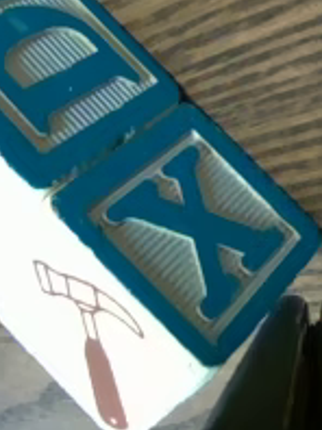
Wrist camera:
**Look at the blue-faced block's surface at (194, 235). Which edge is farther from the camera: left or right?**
Right

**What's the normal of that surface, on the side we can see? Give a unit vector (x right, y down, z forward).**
x=0.37, y=-0.43, z=-0.82

